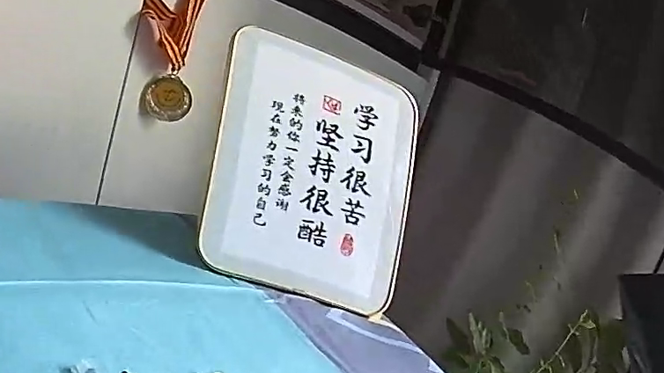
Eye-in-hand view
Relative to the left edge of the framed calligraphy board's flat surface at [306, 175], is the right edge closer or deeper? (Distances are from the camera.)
Deeper
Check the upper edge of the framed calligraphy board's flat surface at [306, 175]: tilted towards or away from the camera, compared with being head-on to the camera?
Away
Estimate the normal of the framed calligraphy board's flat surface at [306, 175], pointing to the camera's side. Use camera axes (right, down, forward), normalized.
x=0.49, y=-0.15, z=-0.86
